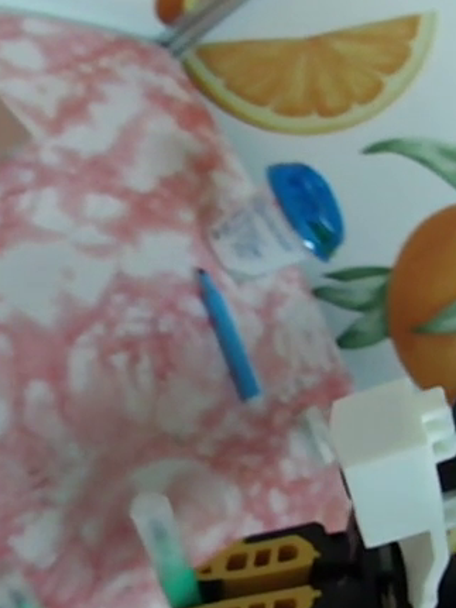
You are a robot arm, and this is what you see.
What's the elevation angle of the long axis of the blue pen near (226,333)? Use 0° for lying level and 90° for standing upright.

1°.

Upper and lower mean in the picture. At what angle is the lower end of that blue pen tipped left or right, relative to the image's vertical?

21° right.

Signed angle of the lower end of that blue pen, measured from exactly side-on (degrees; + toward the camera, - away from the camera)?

8

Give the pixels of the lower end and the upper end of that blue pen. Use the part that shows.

(251,399) and (201,268)

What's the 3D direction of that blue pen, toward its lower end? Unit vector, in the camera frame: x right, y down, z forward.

x=0.36, y=0.92, z=-0.18

